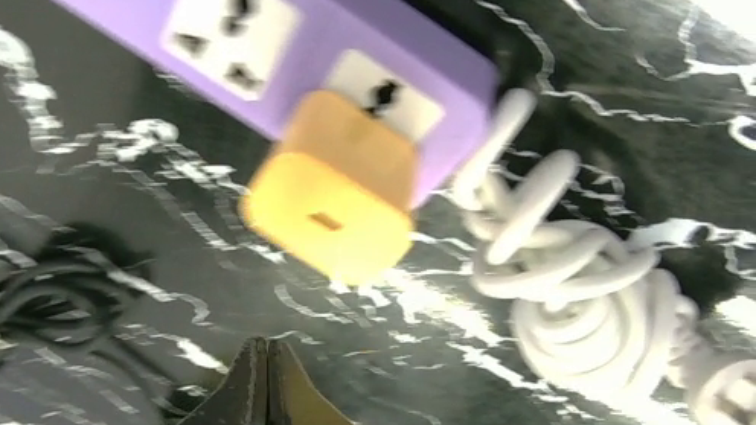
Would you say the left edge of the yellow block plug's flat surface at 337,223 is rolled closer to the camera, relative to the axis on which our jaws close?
No

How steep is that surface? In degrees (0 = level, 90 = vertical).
1 deg

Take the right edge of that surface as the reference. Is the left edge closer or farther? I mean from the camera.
Farther

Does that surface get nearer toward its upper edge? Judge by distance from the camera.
Yes

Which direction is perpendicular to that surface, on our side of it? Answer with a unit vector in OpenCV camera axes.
(-0.13, 0.57, -0.81)

